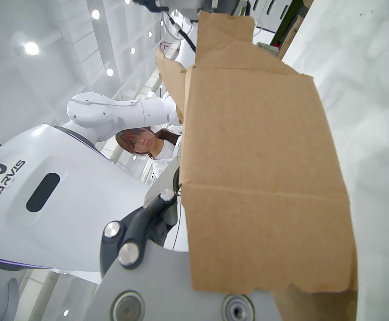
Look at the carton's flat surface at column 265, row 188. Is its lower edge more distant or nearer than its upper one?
nearer
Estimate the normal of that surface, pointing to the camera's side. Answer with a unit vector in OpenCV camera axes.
x=0.02, y=-0.37, z=-0.93
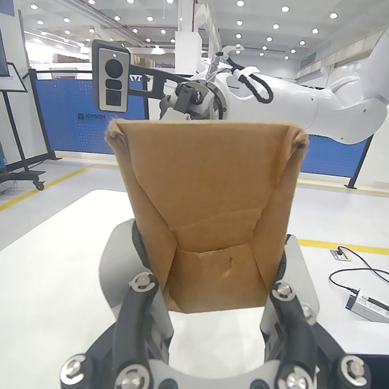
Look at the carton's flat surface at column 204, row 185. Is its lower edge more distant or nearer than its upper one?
more distant
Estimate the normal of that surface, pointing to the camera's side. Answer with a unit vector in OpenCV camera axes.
x=-0.01, y=0.35, z=-0.94
